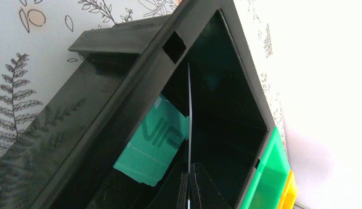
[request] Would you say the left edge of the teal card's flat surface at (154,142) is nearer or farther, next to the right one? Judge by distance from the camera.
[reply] Nearer.
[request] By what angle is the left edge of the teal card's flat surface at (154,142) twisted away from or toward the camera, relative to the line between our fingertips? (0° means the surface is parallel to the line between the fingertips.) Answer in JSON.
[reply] {"direction": "toward", "degrees": 46}
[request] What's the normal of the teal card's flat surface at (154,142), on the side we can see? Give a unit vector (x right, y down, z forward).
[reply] [0.69, 0.21, -0.69]
